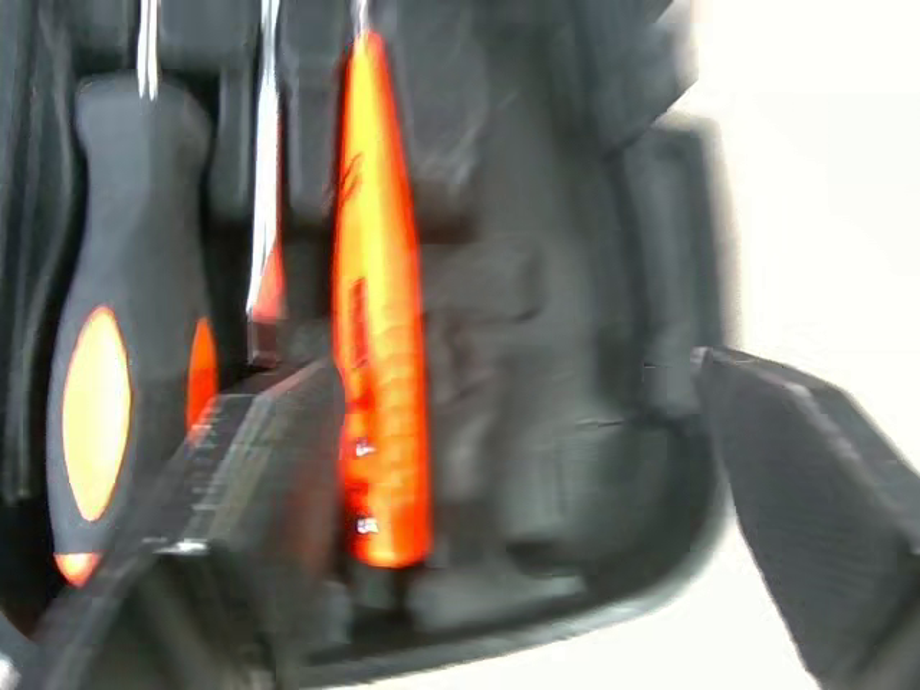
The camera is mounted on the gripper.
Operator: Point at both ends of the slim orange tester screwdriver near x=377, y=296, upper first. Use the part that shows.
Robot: x=364, y=0 and x=390, y=568
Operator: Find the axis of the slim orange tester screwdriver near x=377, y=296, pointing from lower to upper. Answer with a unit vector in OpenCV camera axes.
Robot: x=-0.07, y=-0.99, z=0.14
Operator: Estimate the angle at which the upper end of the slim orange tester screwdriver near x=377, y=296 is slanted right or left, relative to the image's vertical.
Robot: left by 3°
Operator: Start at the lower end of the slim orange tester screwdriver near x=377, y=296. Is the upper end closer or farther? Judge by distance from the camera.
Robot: farther
